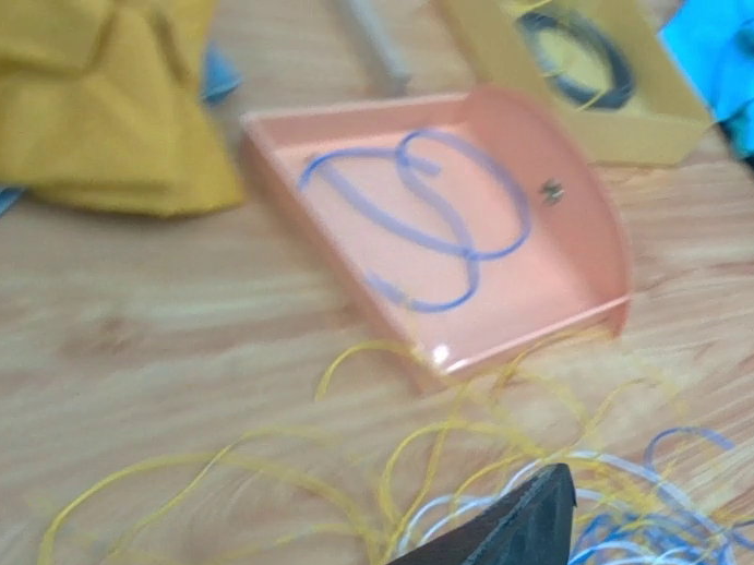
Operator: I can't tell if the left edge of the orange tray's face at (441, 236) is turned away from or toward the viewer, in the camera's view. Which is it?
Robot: toward
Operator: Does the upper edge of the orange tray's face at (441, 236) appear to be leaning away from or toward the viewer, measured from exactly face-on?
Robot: away
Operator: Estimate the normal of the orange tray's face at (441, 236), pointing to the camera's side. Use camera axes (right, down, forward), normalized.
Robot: x=0.27, y=-0.59, z=-0.76
